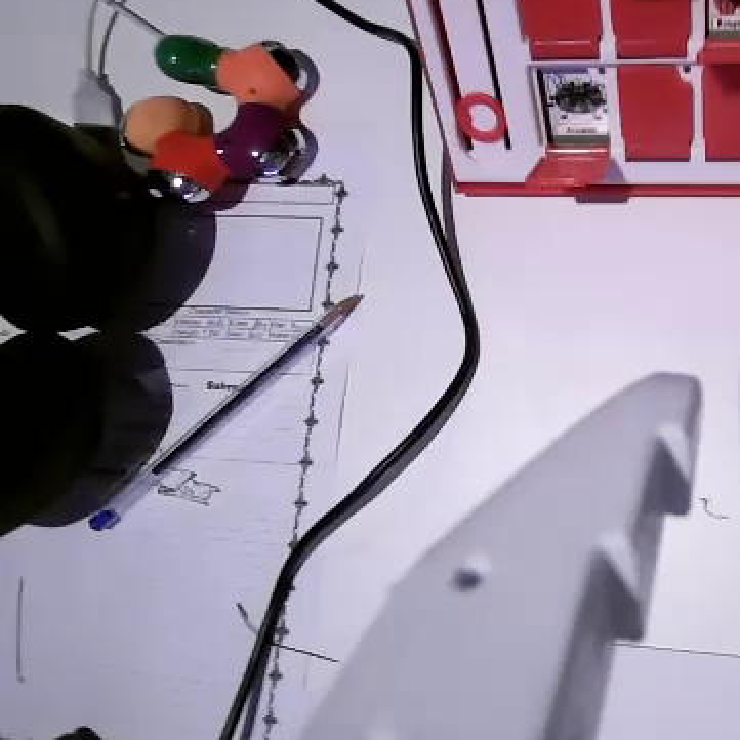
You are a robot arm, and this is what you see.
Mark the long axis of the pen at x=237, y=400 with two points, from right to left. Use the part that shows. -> x=360, y=295 and x=92, y=527
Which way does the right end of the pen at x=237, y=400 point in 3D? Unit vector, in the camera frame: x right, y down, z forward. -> (0.69, -0.64, -0.33)
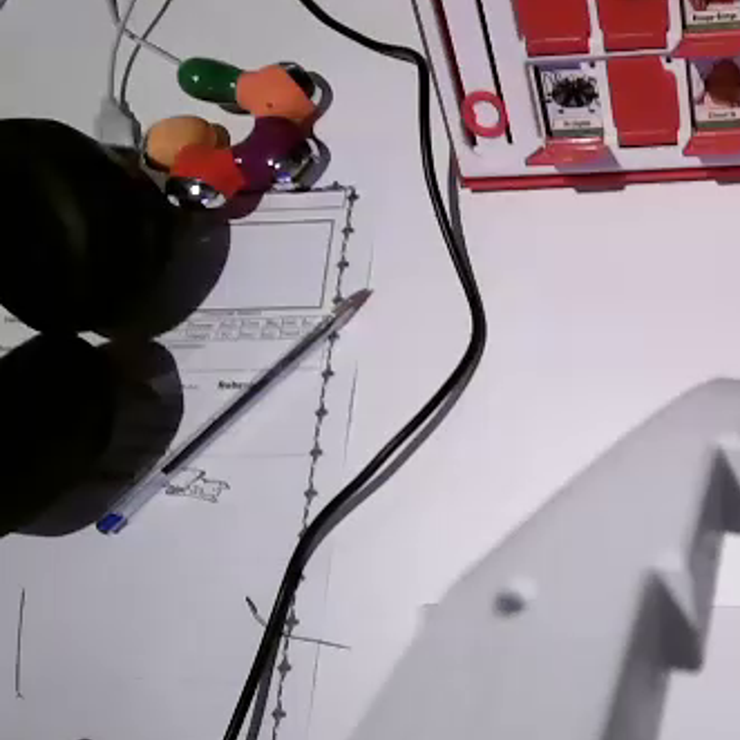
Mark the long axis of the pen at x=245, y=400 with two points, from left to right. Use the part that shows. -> x=102, y=530 and x=369, y=290
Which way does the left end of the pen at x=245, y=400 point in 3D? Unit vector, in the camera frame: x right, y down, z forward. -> (-0.69, 0.69, 0.23)
